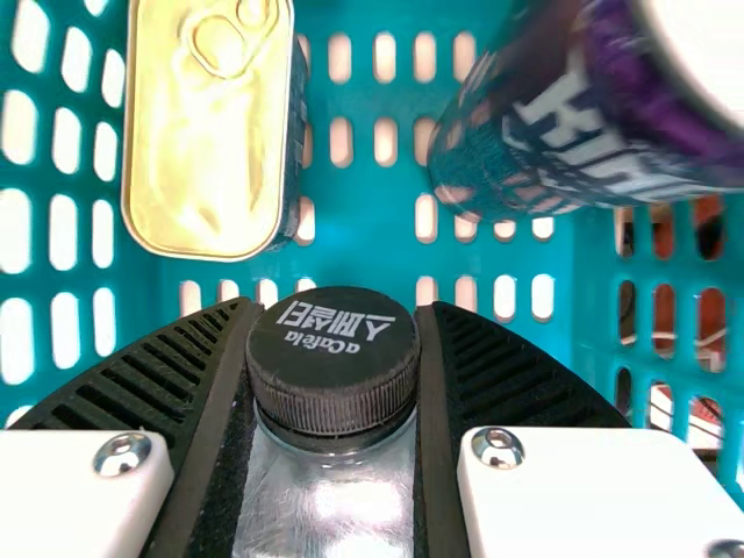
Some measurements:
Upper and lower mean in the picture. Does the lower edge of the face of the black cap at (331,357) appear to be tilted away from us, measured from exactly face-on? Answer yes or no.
no
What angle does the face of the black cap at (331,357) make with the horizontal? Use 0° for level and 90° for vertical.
62°
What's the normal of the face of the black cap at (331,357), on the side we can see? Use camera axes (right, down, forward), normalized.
x=-0.01, y=-0.84, z=-0.54
